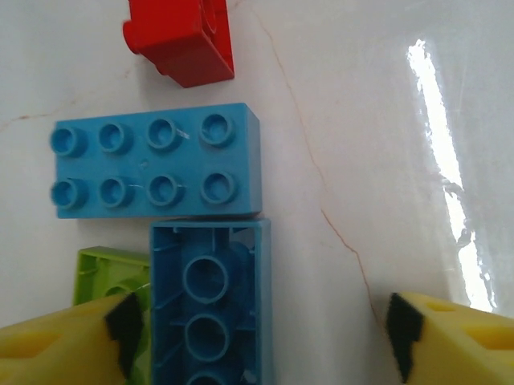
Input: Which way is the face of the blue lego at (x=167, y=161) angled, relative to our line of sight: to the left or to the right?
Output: left
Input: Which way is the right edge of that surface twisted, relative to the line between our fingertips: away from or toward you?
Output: toward
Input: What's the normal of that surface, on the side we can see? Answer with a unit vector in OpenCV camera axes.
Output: [-0.22, 0.02, -0.98]
